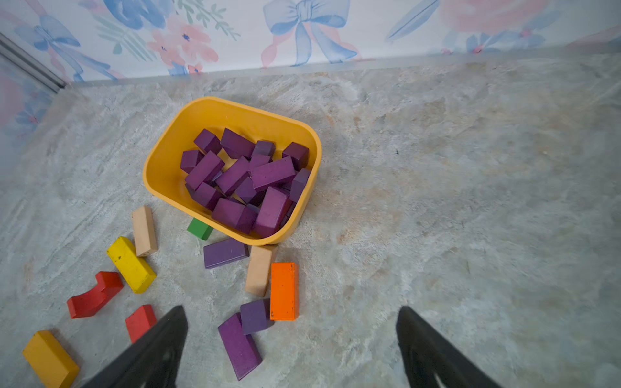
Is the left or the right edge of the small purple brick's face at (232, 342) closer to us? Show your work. Normal (right, down, forward): [-0.17, -0.27, -0.95]
Result: the right edge
